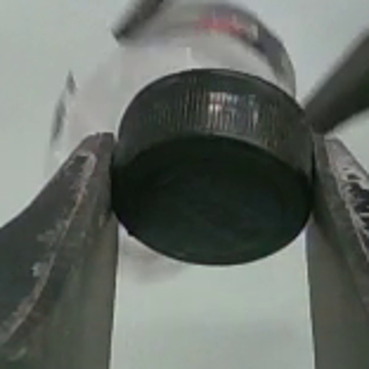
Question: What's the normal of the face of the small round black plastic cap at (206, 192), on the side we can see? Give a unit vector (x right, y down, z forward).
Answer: (-0.10, 0.71, -0.70)

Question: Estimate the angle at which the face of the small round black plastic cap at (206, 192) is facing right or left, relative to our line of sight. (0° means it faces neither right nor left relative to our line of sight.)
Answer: 7° left

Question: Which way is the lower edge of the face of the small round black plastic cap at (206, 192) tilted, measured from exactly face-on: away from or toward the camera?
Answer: away from the camera

